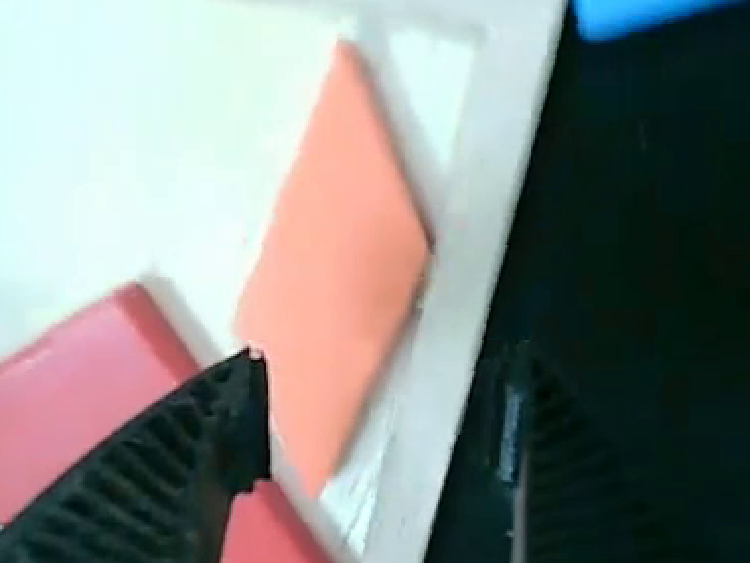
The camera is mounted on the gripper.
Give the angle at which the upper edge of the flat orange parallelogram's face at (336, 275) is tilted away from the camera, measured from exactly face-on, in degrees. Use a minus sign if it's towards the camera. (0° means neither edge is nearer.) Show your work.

Normal (right, down, forward): x=-0.09, y=0.26, z=-0.96
Result: -15

